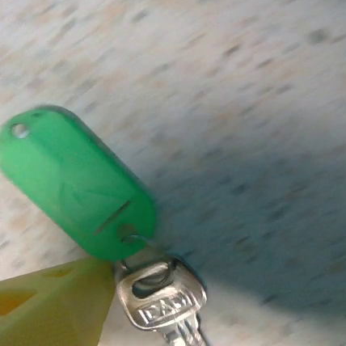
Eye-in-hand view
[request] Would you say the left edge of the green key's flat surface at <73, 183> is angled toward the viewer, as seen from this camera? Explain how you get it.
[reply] Normal (right, down, forward): [-0.25, 0.20, -0.95]
Result: no
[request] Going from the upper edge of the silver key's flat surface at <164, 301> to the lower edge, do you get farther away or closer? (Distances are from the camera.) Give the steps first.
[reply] Normal (right, down, forward): [-0.27, 0.18, -0.94]
Result: farther away
